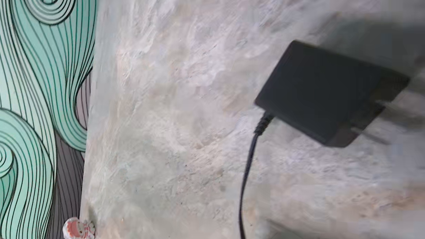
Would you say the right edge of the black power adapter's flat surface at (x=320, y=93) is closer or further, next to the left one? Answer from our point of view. closer
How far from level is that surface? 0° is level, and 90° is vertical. 4°
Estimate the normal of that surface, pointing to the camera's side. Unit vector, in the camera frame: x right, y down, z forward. [-0.64, -0.20, -0.74]
